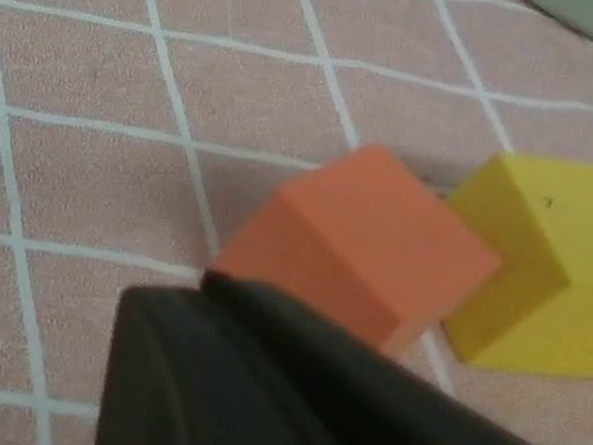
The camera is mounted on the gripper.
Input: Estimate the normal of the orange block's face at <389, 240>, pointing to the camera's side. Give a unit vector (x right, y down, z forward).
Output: x=0.50, y=-0.56, z=-0.66
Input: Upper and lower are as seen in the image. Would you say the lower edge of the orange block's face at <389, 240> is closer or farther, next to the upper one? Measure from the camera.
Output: Closer.
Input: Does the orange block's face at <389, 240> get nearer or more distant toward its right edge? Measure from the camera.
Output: More distant.
